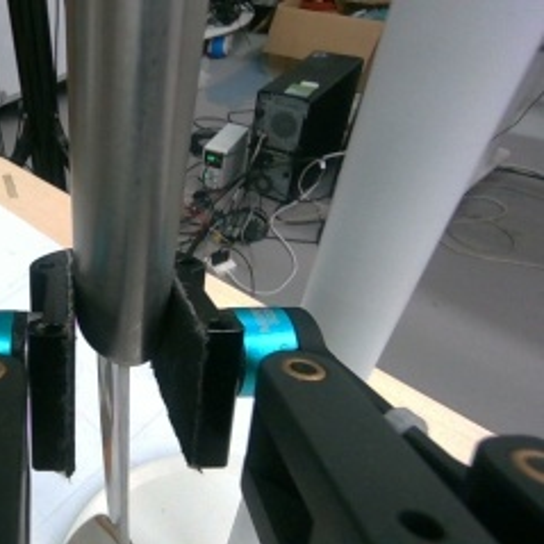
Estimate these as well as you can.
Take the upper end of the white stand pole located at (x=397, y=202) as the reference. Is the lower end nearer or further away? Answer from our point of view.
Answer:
Further away
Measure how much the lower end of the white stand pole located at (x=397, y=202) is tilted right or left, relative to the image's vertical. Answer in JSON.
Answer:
{"direction": "left", "degrees": 23}
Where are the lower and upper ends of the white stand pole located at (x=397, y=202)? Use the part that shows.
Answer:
(x=328, y=363) and (x=484, y=1)
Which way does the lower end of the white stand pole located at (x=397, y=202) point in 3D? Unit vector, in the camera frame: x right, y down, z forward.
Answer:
[-0.19, 0.77, 0.62]
